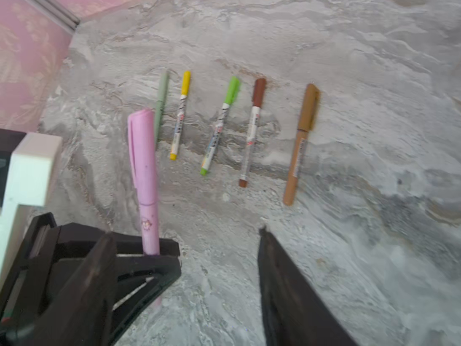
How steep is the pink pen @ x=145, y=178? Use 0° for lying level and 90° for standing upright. 37 degrees
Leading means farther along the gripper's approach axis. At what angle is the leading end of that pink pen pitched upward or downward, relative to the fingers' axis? Up by 74 degrees
